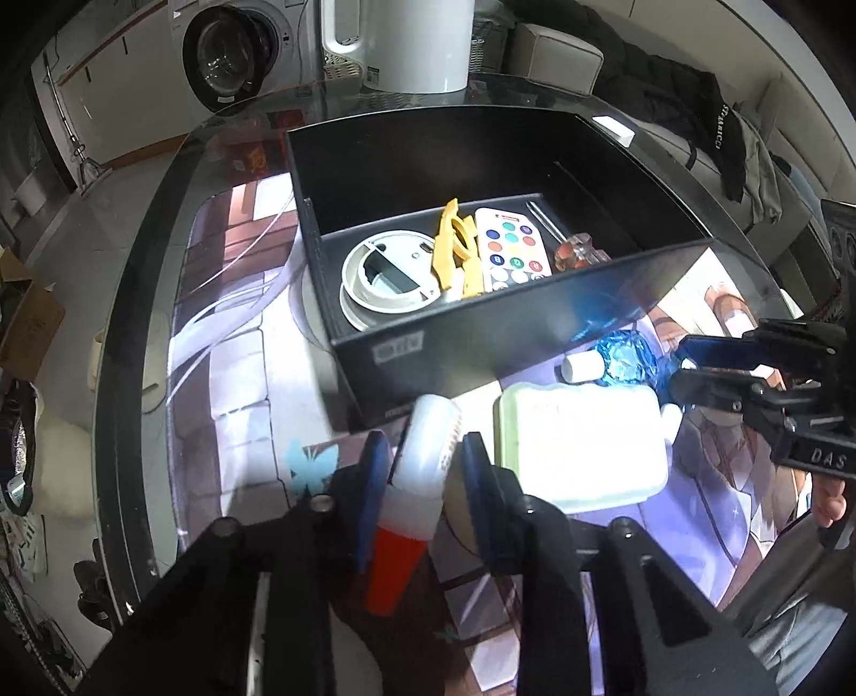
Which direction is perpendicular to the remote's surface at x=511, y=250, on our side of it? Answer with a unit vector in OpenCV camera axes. x=0.13, y=-0.45, z=-0.88
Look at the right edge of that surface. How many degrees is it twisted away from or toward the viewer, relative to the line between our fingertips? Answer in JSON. {"direction": "away", "degrees": 6}
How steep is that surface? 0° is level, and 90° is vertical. 4 degrees
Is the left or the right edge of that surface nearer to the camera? the left edge
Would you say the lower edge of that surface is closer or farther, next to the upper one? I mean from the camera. closer
